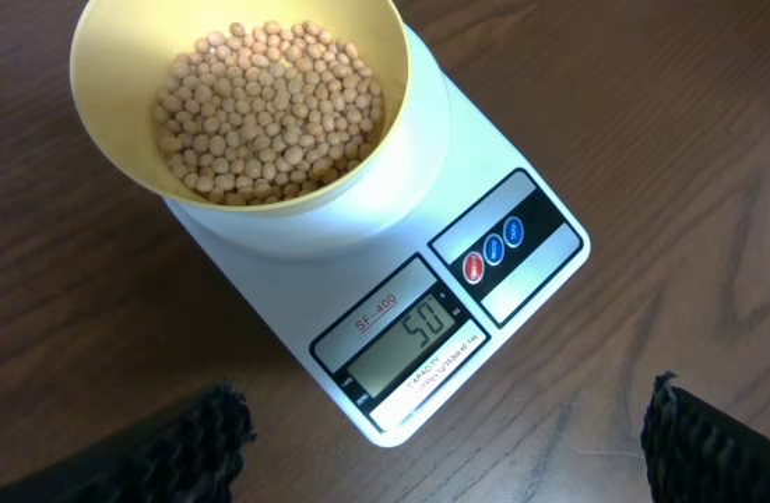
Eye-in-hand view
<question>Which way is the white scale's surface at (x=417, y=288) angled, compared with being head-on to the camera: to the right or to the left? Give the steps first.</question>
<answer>Normal (right, down, forward): [0.09, -0.19, -0.98]
Result: Right.</answer>
